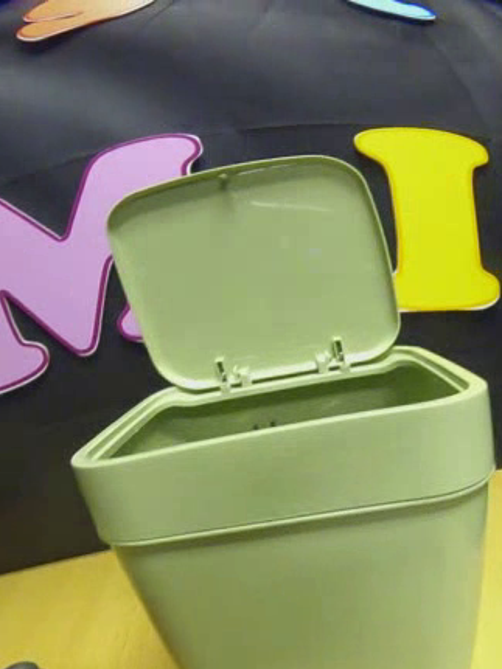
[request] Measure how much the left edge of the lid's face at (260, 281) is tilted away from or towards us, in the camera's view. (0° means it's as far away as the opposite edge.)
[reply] away from us by 3°
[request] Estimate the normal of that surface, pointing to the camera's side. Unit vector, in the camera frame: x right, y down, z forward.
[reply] x=-0.08, y=0.10, z=-0.99
